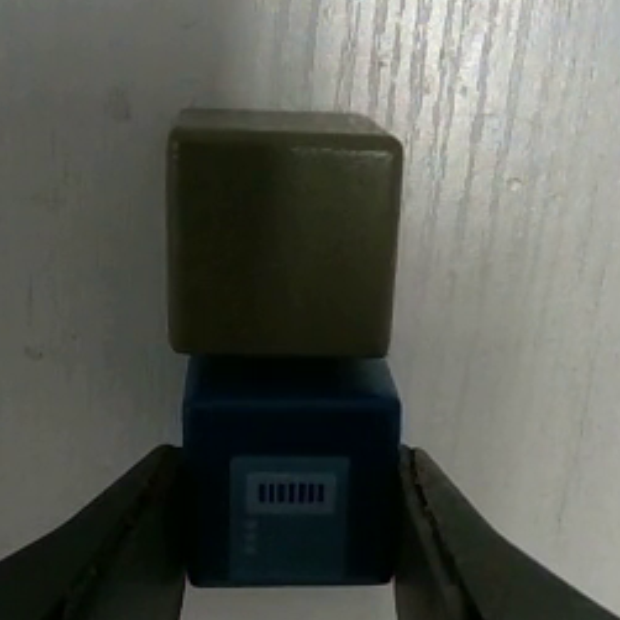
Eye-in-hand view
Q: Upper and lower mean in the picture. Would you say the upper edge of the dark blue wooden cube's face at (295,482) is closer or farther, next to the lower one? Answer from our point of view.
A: Closer.
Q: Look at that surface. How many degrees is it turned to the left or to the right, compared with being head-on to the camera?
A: 5 deg right.
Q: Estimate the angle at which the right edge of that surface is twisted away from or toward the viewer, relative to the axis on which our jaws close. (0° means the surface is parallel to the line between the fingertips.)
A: 6 deg away.
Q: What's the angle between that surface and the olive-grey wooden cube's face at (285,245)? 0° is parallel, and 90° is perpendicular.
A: 4 deg.
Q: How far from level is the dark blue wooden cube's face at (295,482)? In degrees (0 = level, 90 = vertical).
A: 4 deg.
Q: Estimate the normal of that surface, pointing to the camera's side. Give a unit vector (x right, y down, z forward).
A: (0.09, 0.21, -0.97)
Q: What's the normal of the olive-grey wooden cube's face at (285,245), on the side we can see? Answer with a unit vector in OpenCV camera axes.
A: (0.07, 0.27, -0.96)
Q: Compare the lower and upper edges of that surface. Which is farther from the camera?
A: Lower.
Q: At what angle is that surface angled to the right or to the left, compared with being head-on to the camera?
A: 2 deg right.
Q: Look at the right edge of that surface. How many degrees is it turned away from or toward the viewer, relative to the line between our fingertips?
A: 5 deg away.
